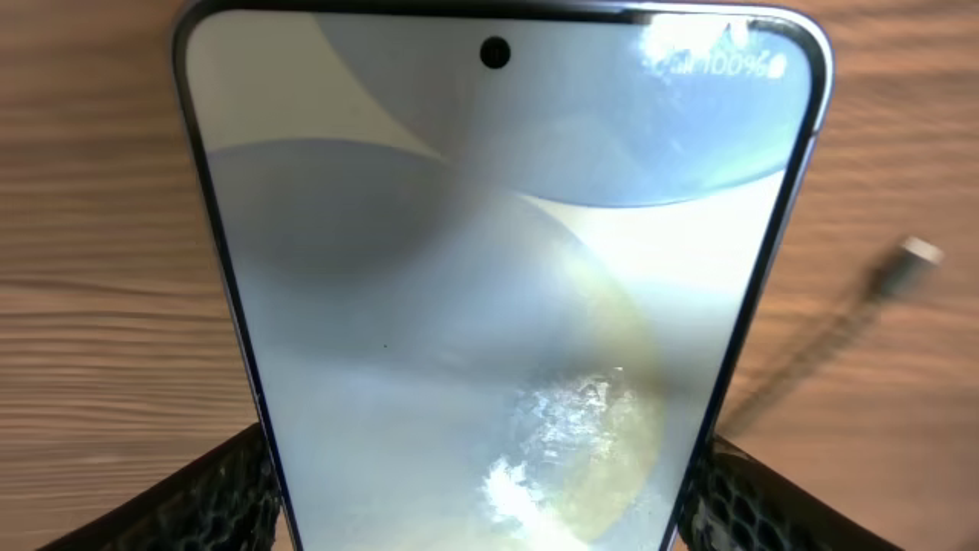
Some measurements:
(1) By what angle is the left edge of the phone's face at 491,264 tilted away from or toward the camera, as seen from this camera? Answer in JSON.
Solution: {"direction": "away", "degrees": 2}
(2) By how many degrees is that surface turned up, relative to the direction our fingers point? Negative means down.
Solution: -2
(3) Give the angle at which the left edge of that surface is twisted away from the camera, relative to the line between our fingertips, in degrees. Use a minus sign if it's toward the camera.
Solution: 2
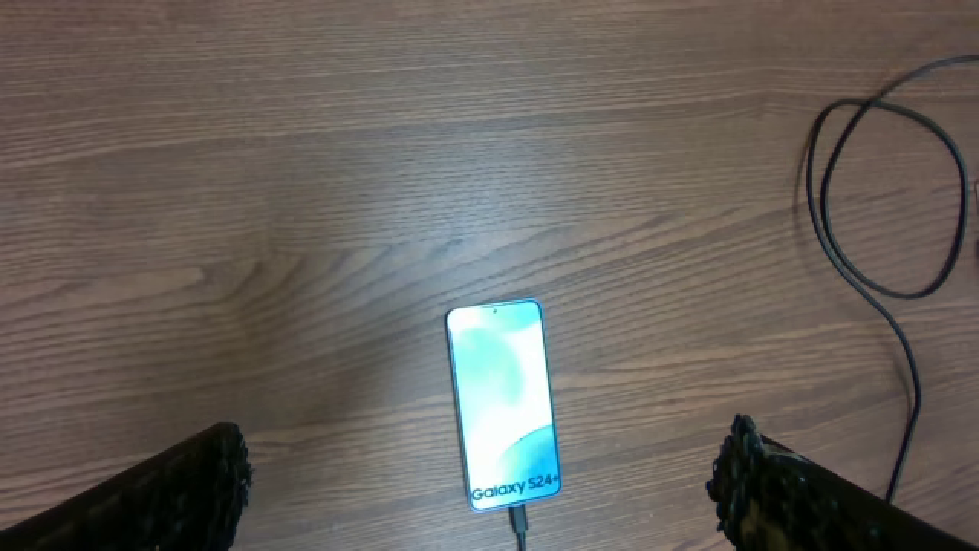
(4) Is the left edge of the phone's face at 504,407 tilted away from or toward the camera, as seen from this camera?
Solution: Toward.
